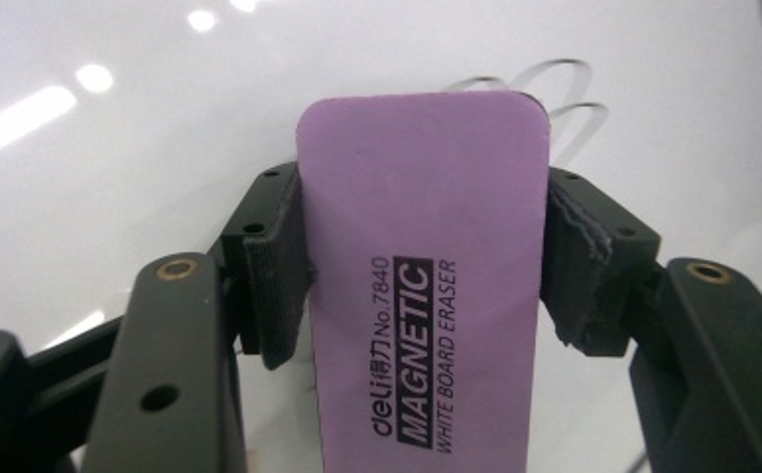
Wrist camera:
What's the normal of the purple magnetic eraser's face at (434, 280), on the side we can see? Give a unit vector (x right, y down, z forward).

x=-0.21, y=0.22, z=-0.95

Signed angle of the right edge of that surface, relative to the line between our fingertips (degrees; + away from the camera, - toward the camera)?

-11

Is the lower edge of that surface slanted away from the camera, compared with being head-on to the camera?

Yes.

